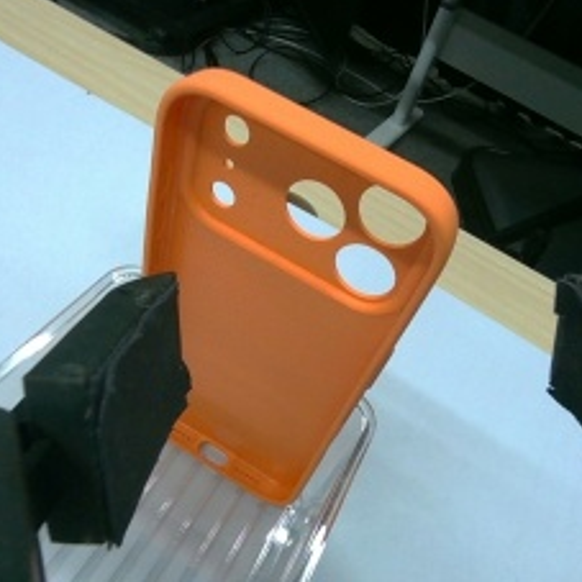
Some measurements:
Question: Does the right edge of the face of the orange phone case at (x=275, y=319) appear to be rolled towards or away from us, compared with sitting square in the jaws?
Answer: towards us

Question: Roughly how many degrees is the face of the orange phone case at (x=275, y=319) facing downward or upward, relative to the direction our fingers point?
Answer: 18° downward

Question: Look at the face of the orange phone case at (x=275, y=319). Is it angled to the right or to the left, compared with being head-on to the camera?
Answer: to the left

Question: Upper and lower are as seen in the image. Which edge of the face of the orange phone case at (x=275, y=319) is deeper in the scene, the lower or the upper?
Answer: the lower edge

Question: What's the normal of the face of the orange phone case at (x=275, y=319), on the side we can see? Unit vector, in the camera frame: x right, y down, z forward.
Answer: (-0.45, 0.55, -0.70)

